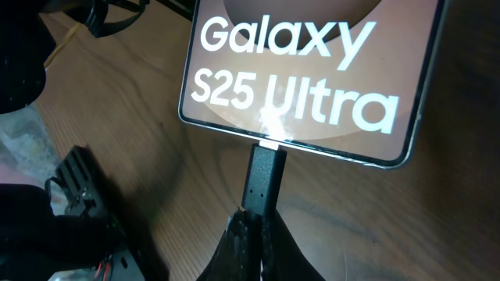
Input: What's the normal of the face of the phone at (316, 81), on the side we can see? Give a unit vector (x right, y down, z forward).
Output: (-0.40, 0.00, -0.92)
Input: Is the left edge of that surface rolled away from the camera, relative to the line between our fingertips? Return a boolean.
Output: true
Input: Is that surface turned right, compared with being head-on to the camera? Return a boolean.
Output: false
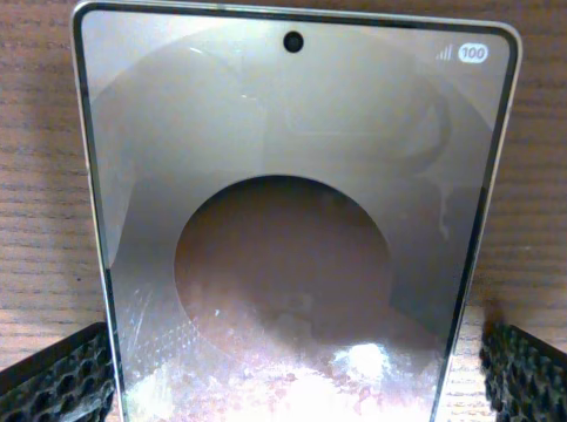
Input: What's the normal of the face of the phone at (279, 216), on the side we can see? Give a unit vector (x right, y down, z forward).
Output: (-0.05, 0.33, -0.94)
